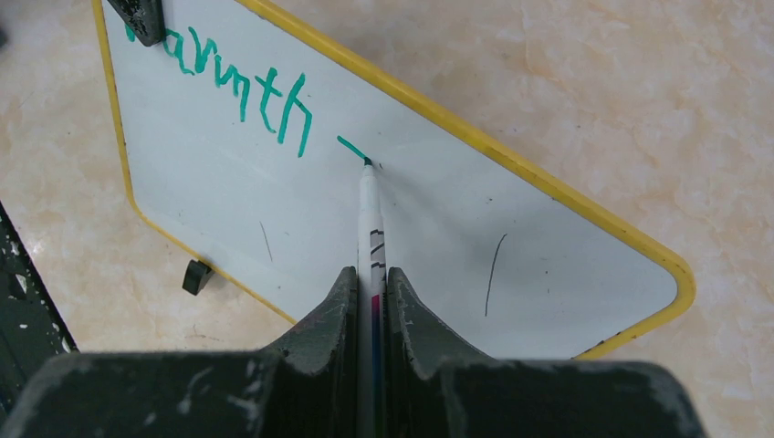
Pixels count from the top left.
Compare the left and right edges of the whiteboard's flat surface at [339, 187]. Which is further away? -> Left
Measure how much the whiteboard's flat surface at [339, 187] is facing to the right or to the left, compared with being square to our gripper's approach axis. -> 24° left
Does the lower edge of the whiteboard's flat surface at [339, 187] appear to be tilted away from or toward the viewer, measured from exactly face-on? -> Away
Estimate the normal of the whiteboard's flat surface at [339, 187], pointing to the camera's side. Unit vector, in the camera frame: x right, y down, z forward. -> [-0.41, 0.60, -0.69]
